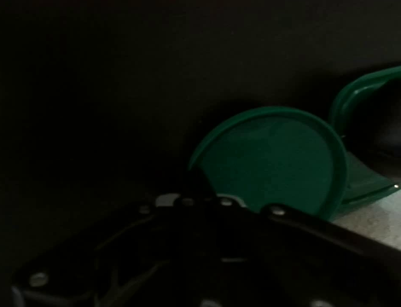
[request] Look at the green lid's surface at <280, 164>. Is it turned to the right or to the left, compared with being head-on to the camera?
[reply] right
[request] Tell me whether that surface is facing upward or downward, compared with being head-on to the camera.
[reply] down
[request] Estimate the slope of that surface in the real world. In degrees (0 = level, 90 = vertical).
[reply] 11 degrees
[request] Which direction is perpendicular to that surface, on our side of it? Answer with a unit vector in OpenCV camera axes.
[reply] [0.31, 0.34, -0.89]
